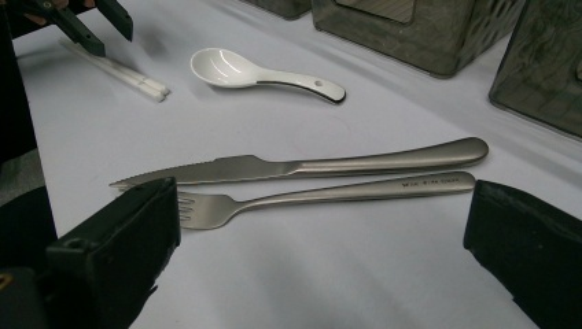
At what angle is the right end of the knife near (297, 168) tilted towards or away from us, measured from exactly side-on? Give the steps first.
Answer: Ends: right (488, 159); left (109, 177)
Axis, left to right (right, down, forward): [0.98, -0.05, -0.18]
Result: towards by 13 degrees
